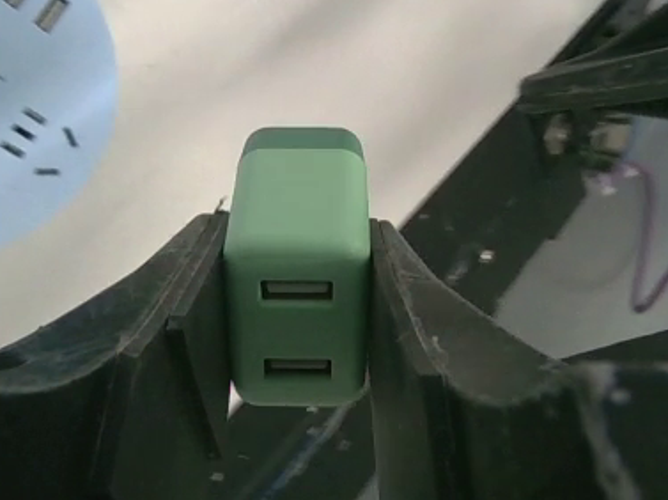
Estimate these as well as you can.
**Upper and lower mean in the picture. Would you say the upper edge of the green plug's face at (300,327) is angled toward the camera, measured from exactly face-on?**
Yes.

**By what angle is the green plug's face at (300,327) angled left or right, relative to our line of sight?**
6° left.

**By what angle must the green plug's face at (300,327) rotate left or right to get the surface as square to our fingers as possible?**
Turn it 3° right.

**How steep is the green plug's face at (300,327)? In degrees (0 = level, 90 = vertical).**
46°.

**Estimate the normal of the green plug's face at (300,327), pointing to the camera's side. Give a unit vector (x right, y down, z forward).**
[-0.05, 0.50, -0.87]

